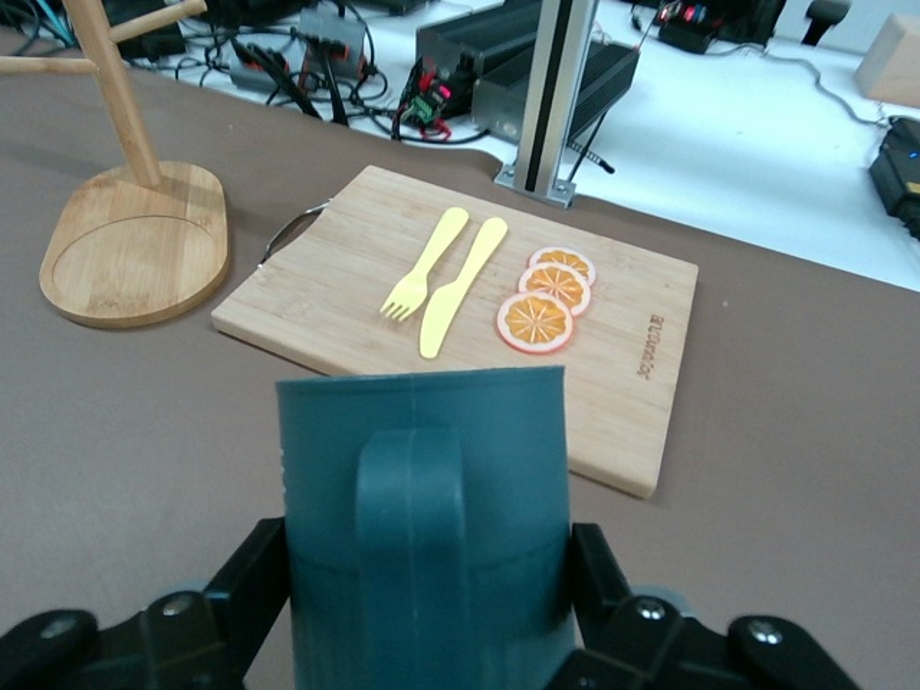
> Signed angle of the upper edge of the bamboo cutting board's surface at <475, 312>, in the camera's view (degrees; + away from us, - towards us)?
45
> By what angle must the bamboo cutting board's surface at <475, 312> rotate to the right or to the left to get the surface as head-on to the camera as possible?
turn it left by 8°
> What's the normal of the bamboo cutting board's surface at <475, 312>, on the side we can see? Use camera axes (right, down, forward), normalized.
[0.08, -0.67, -0.74]
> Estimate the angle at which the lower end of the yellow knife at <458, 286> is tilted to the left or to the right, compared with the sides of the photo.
left by 33°
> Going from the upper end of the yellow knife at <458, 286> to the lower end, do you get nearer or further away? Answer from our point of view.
nearer
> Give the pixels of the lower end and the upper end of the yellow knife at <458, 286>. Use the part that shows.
<416, 352> and <501, 219>
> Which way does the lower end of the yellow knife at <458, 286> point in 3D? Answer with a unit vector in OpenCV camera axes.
[-0.38, 0.67, -0.63]
